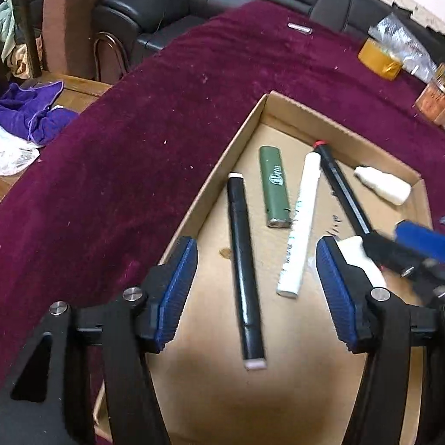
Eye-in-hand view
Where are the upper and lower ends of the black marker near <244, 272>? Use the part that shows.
<233, 173> and <256, 369>
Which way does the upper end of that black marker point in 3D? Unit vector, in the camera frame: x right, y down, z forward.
(-0.06, -0.89, 0.45)
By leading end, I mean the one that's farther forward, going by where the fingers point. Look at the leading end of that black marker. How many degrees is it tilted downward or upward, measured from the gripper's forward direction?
38 degrees up
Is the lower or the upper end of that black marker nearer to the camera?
Lower
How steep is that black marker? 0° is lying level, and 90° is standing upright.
1 degree
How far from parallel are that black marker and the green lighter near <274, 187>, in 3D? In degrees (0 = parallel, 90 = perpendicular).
3 degrees
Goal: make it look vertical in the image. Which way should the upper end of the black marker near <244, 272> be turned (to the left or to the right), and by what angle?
Turn it 6 degrees right
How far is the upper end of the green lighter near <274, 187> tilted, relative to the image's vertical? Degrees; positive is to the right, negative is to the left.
-8
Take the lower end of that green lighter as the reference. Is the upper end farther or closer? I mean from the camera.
Farther
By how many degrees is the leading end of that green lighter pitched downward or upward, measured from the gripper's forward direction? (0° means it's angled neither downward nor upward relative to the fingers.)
39 degrees up
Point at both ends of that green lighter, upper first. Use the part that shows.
<268, 145> and <279, 229>
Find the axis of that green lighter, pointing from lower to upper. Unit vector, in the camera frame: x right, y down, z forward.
(-0.01, -0.90, 0.44)
